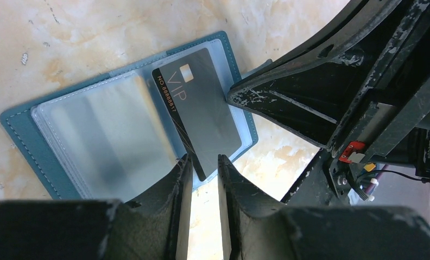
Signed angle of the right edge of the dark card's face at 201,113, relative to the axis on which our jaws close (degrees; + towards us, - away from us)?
-39
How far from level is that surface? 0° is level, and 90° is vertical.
5°.
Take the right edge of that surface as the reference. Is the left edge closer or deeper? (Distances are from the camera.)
Closer.
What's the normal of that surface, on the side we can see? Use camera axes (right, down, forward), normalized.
[0.66, 0.01, -0.75]
